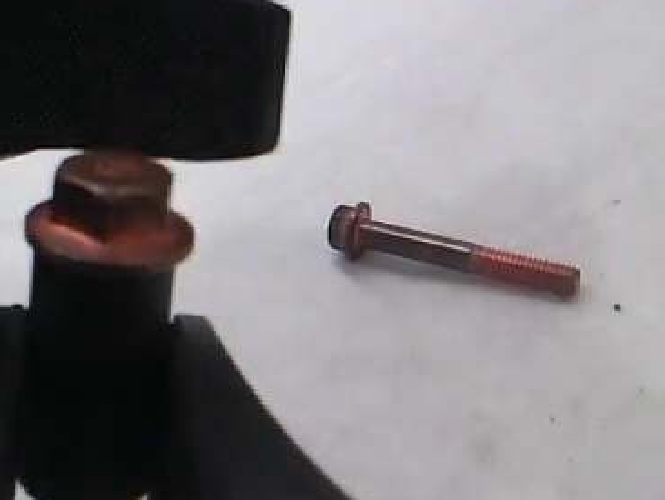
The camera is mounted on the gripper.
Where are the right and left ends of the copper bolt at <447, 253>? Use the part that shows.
<579, 285> and <329, 223>
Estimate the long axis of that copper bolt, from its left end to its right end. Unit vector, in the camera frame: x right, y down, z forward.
x=0.92, y=0.24, z=-0.31
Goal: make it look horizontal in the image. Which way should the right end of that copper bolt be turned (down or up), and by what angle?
turn it up by 14°
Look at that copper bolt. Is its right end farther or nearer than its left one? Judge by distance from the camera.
nearer
